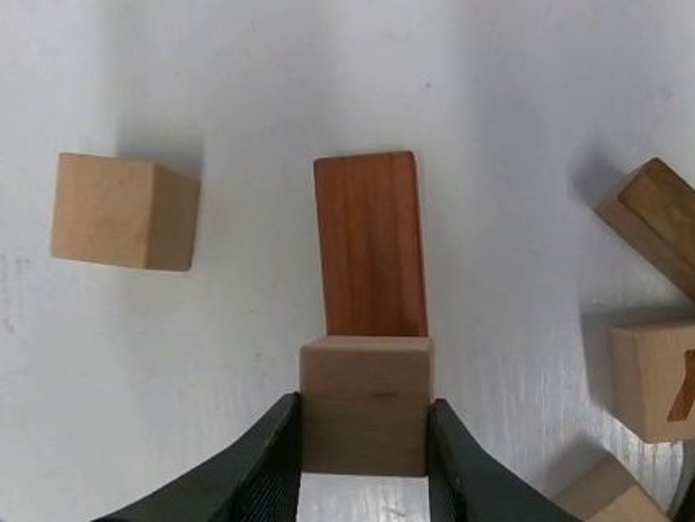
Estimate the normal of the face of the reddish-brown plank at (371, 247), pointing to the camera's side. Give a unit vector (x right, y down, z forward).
(-0.17, -0.04, -0.98)

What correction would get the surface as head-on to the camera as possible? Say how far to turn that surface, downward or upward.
turn it 3 degrees down

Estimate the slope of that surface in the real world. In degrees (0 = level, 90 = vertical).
0 degrees

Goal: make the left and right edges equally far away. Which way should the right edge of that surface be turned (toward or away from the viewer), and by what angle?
turn it 8 degrees away from the viewer

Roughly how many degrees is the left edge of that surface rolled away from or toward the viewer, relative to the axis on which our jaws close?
6 degrees away

